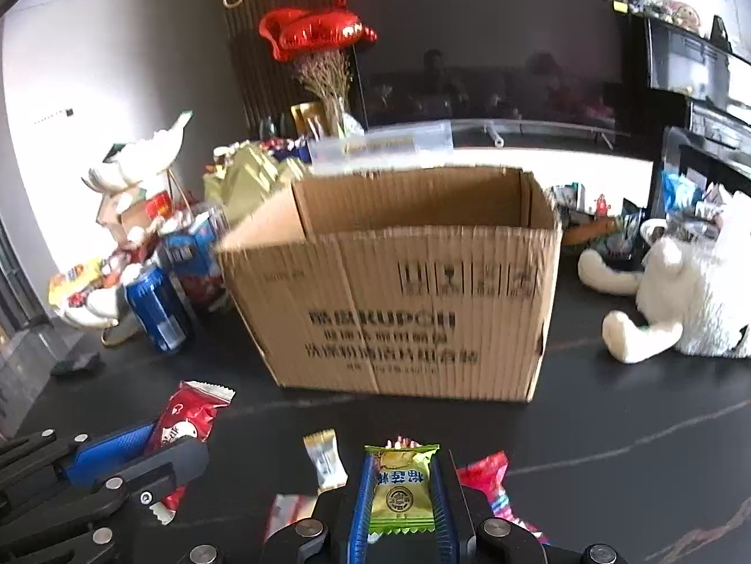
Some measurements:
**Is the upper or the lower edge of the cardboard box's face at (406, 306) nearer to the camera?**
Upper

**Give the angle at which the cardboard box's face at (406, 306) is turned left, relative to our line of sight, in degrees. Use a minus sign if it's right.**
13

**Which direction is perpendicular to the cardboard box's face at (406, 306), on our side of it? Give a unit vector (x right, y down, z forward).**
x=-0.23, y=0.57, z=-0.79

